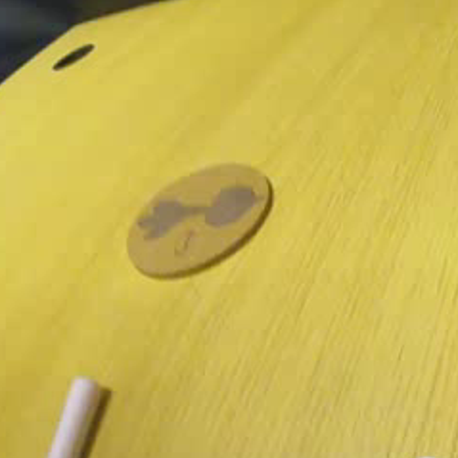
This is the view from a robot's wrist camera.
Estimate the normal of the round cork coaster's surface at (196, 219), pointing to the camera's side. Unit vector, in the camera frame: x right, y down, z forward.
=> (-0.43, -0.67, -0.60)
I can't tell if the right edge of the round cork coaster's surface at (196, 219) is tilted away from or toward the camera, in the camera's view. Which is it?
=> toward
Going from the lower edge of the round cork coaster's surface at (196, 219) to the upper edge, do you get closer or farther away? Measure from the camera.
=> farther away
